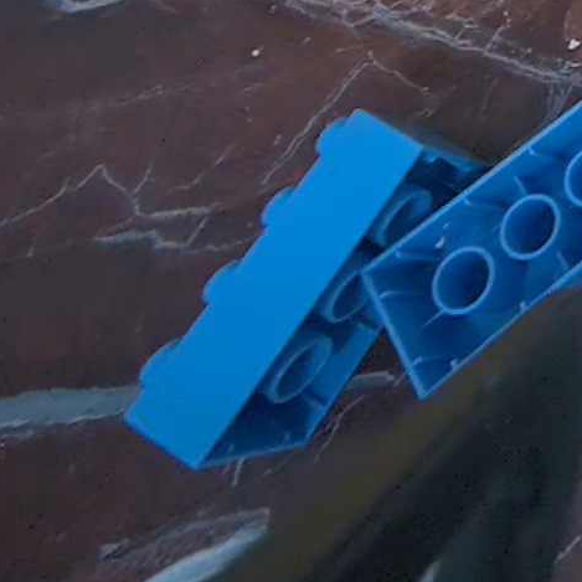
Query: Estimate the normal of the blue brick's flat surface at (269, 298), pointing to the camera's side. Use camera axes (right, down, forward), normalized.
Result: (-0.56, -0.09, -0.82)
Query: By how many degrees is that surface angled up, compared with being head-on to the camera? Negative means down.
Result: 6
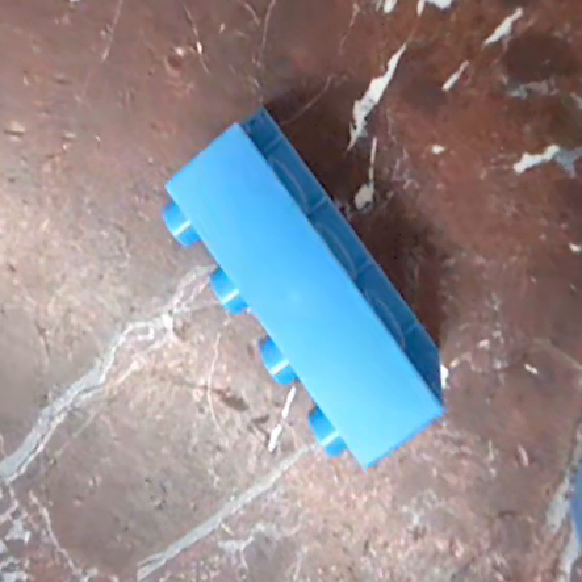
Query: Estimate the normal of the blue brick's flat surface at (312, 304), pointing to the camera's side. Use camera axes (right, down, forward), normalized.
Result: (-0.13, 0.28, -0.95)
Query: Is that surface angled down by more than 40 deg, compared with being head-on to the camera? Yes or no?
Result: No
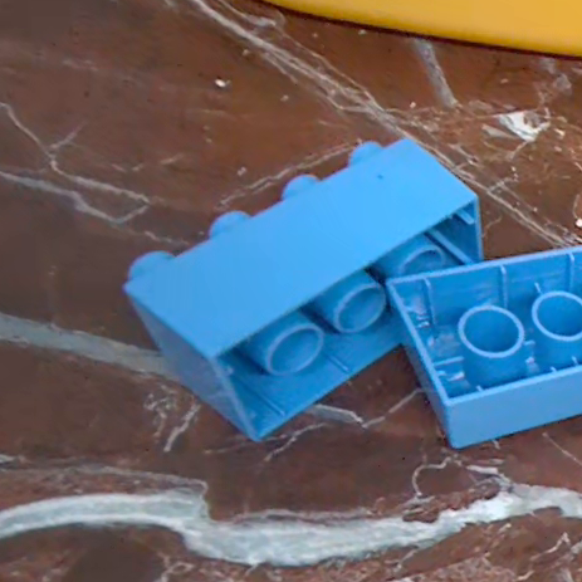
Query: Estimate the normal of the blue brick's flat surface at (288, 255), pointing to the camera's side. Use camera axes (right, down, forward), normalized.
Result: (-0.14, -0.59, -0.80)
